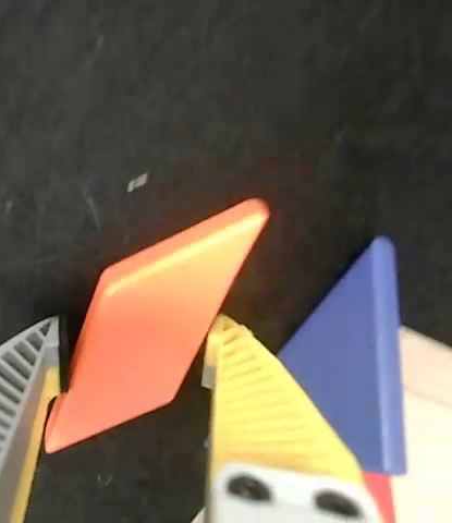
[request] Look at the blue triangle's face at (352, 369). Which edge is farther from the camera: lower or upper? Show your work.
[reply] Normal (right, down, forward): x=-0.84, y=-0.20, z=-0.50
Result: The upper edge
